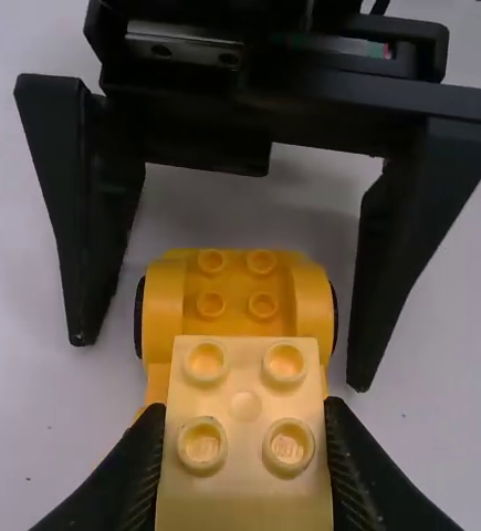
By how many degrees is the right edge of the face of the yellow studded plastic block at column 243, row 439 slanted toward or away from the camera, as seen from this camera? Away by 2 degrees
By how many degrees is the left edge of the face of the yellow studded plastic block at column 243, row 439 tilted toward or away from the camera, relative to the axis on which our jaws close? Toward by 2 degrees
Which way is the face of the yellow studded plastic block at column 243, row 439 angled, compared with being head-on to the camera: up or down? Up
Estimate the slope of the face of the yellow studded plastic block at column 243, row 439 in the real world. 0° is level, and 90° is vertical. 4 degrees
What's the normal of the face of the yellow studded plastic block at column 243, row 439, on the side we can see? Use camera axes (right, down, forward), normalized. [0.02, -0.58, -0.81]
